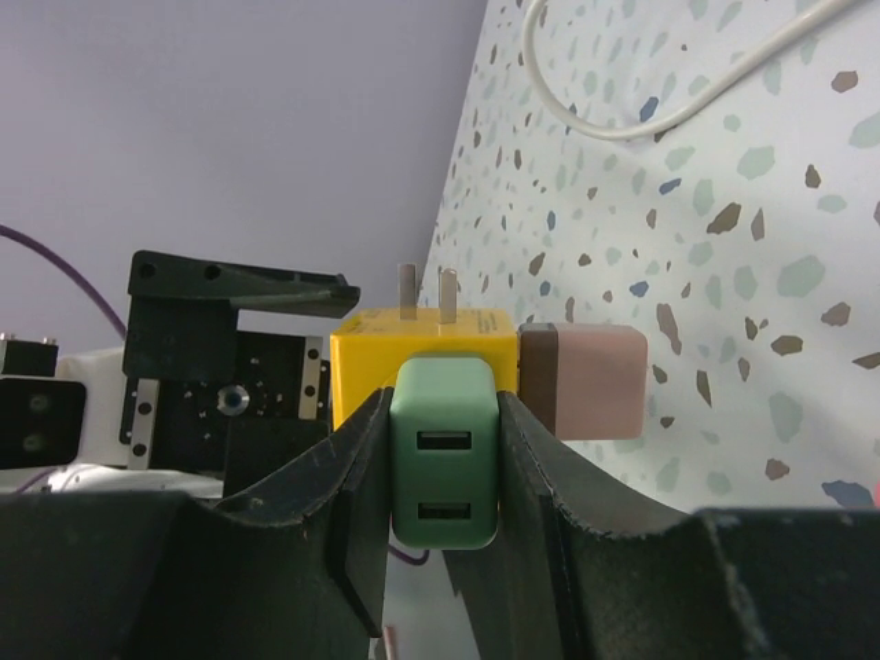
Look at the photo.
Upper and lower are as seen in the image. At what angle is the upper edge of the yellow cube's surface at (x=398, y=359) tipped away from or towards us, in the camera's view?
13 degrees towards
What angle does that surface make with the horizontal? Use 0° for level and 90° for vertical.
69 degrees
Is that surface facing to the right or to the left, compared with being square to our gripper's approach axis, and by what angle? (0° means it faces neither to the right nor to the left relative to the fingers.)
3 degrees left
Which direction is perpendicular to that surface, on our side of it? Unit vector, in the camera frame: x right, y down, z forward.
[-0.06, 0.17, -0.98]
